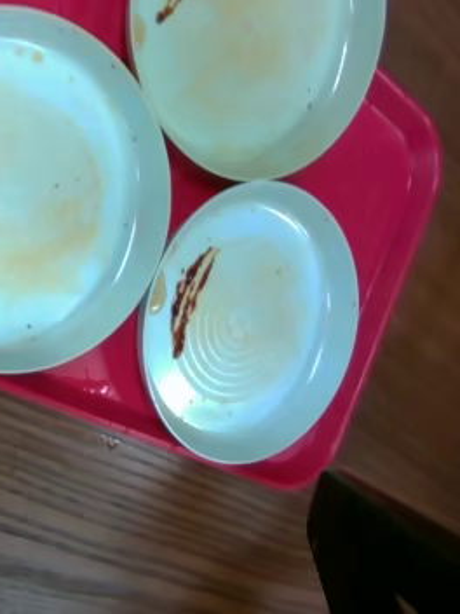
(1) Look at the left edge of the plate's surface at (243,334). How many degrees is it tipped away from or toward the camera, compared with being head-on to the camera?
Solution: Toward the camera by 45 degrees.
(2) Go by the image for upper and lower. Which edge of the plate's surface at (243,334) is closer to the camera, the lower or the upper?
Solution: The upper edge.
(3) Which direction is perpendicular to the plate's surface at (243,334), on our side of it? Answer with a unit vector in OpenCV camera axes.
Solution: (0.68, 0.13, -0.72)
